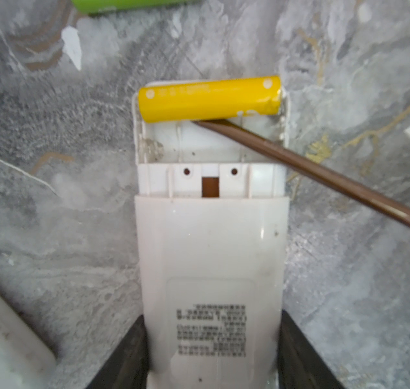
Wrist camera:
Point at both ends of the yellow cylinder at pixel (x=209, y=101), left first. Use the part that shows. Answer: (x=138, y=106) and (x=281, y=97)
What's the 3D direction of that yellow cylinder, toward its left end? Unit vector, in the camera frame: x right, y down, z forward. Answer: (-0.99, 0.01, 0.15)
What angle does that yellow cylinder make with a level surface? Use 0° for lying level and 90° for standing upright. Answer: 4°
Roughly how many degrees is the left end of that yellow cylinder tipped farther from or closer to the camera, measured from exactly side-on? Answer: 7° farther
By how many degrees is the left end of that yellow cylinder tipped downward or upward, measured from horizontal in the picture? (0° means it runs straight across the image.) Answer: 4° down
